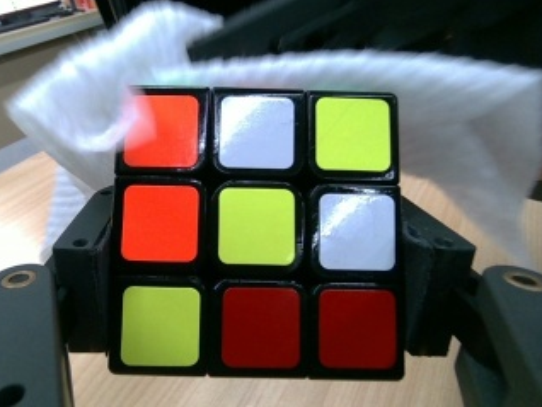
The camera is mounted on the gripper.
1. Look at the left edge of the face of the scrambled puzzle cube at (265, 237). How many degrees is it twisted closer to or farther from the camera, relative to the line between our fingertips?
farther by 2°
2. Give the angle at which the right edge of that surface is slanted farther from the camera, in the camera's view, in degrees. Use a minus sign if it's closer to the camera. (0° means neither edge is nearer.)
7
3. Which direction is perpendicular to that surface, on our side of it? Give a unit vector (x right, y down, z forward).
x=0.14, y=-0.08, z=-0.99
